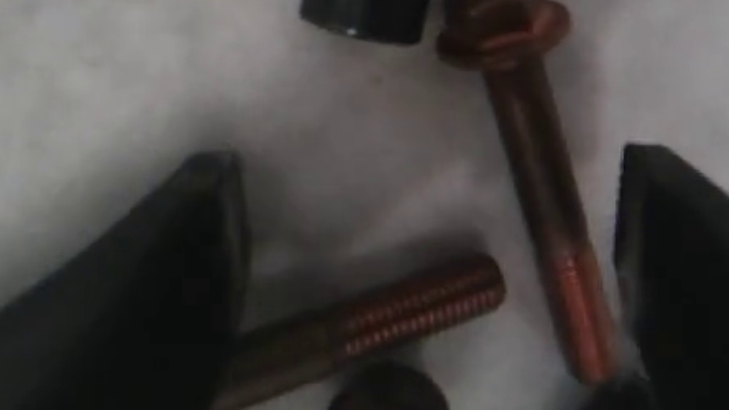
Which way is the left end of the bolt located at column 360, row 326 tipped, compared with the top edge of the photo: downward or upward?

down

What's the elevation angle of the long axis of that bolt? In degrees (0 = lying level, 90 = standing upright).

2°

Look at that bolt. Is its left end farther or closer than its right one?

closer

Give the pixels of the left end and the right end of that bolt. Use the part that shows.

column 209, row 383 and column 500, row 273

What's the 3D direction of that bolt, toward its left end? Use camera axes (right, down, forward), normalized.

[-0.94, 0.28, -0.21]

